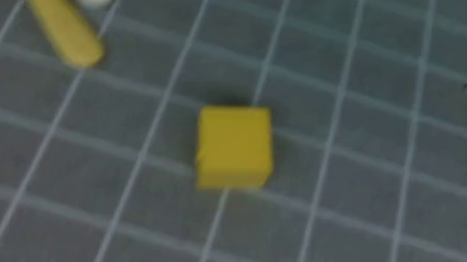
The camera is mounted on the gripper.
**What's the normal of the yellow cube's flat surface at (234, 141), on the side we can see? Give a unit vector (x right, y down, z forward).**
[0.14, -0.37, -0.92]

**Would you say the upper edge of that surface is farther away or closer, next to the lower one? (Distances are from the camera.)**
farther away

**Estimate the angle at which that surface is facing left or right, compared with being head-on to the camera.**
9° right

